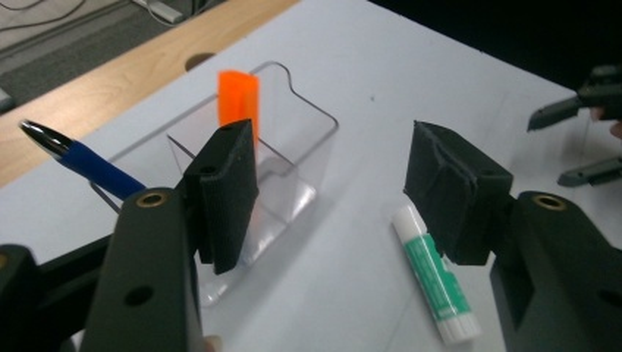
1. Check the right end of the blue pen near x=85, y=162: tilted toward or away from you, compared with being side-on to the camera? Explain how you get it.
Ends: right x=137, y=196; left x=22, y=121
Axis, left to right (right, down, forward): (0.38, 0.56, 0.74)
Result: Away
